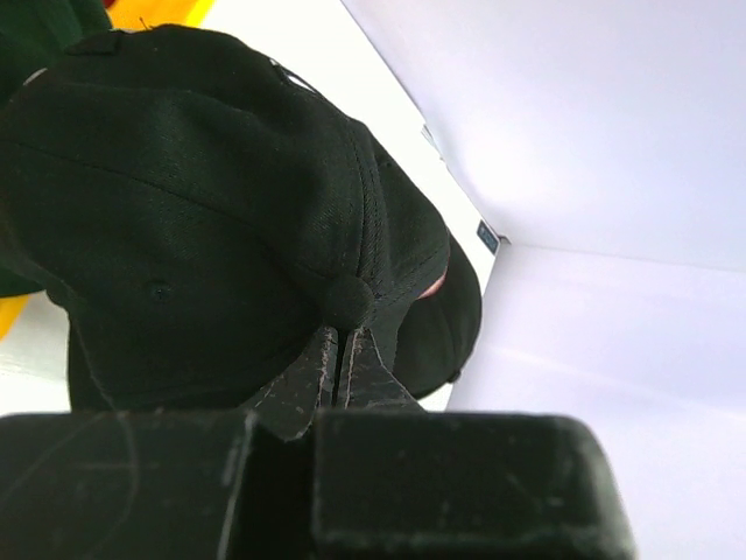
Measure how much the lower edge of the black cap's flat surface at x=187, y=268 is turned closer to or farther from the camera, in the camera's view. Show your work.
Normal (right, down, forward): [0.08, 0.13, -0.99]
Result: 6° farther.
